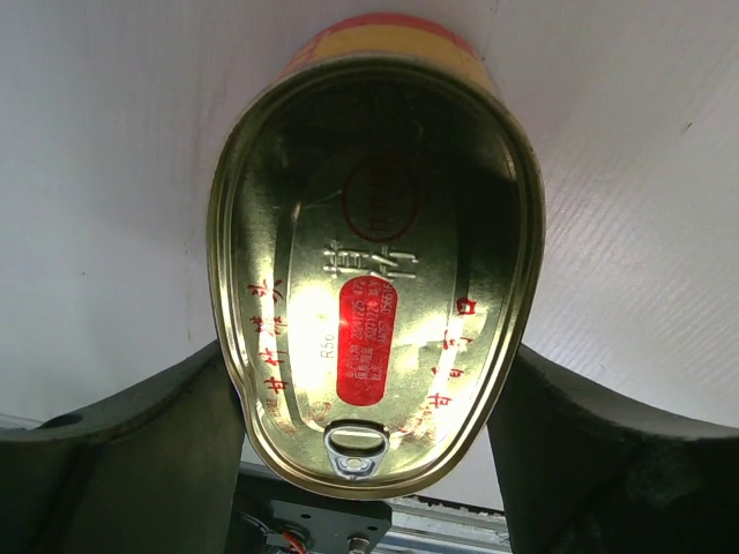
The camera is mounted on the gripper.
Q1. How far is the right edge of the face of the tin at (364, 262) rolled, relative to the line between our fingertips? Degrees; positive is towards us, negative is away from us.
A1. 3

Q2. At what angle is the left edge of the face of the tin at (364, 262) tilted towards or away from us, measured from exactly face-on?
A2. away by 4 degrees

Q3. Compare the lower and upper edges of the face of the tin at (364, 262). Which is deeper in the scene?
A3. lower

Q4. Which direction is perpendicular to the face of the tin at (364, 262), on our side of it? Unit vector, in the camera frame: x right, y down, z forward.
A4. [-0.05, 0.43, -0.90]

